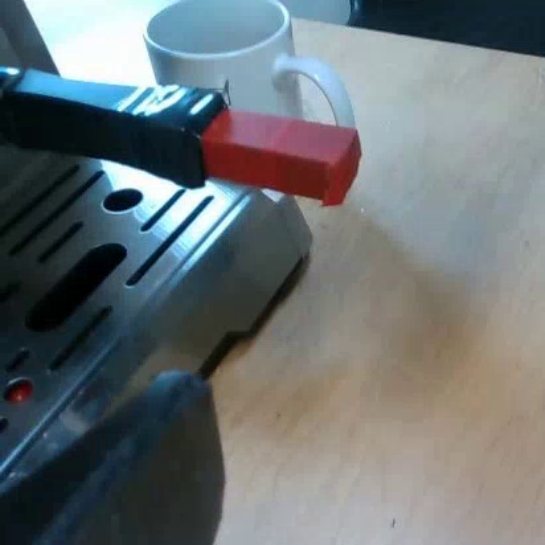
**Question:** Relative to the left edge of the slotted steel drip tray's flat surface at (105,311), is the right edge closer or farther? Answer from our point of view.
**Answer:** closer

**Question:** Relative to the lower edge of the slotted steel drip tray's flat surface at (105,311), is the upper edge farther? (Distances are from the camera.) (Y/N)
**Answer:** Y

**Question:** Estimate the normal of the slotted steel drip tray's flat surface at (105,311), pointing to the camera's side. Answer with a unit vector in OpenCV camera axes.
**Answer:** [-0.15, -0.72, -0.67]

